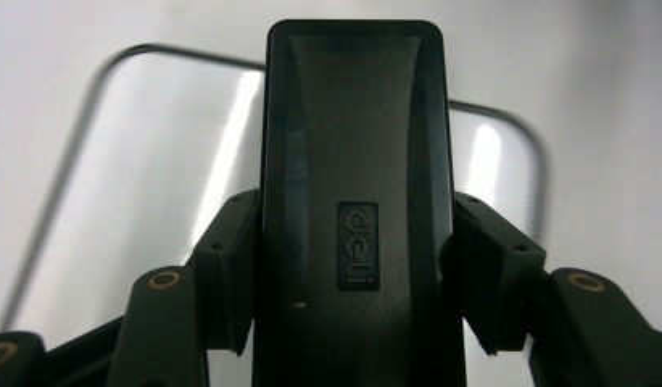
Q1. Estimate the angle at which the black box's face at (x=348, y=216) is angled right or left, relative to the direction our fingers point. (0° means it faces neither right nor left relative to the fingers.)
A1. Right by 1 degree

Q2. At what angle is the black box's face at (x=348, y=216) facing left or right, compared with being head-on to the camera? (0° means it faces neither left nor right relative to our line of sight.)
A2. Right by 5 degrees

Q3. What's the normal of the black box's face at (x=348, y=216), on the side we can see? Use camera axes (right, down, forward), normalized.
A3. [0.04, -0.20, -0.98]

